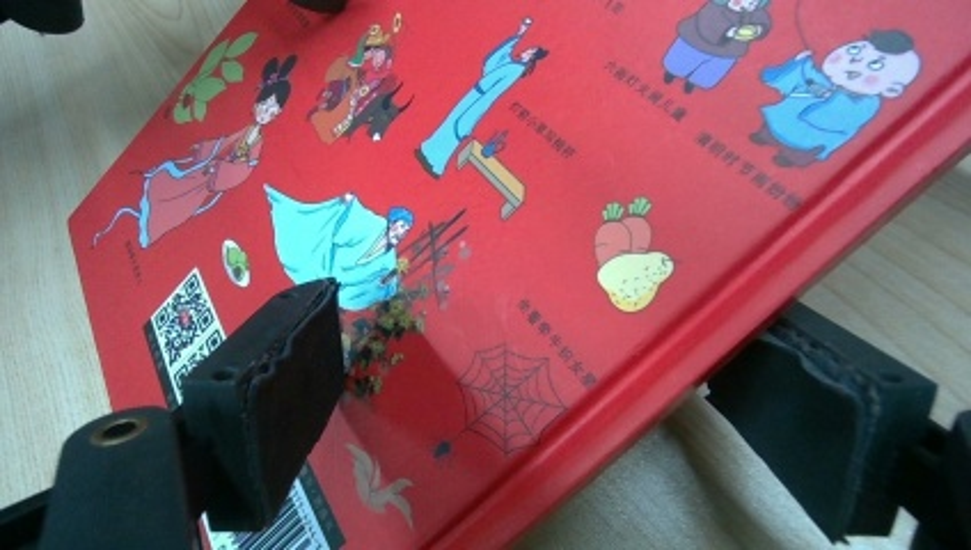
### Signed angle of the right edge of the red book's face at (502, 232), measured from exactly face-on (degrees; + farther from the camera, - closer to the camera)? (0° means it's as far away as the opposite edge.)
-25

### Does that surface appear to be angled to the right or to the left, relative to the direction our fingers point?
Left

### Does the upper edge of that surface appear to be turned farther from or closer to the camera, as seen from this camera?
Farther

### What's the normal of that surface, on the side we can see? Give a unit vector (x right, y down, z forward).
x=-0.43, y=-0.26, z=-0.86

